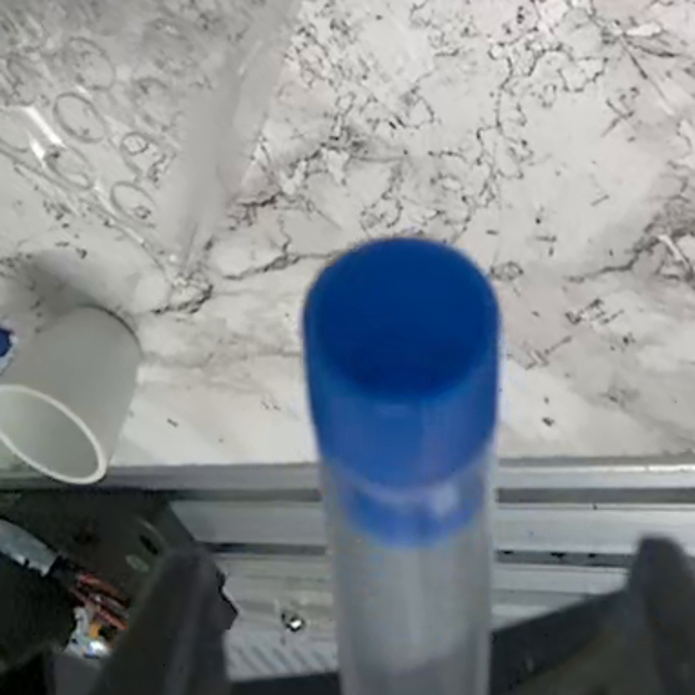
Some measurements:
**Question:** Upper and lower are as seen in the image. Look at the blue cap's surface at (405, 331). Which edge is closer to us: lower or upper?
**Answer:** the lower edge

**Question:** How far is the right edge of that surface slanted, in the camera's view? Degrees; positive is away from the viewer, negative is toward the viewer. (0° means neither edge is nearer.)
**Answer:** -3

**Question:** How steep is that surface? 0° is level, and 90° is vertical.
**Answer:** 72°

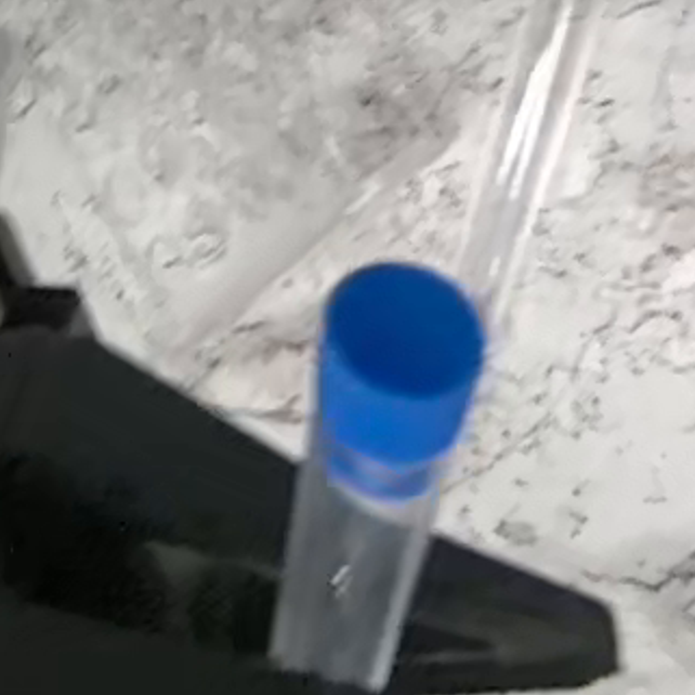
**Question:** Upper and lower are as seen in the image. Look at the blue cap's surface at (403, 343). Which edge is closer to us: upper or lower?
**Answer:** the lower edge

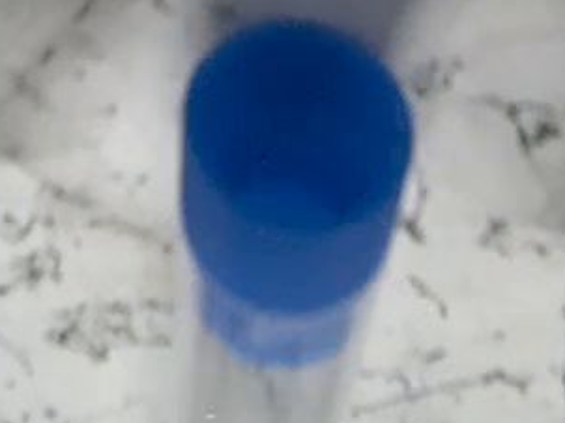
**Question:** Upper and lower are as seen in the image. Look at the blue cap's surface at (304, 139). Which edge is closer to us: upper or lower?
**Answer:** the lower edge

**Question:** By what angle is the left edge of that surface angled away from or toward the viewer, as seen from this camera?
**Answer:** toward the viewer by 5°

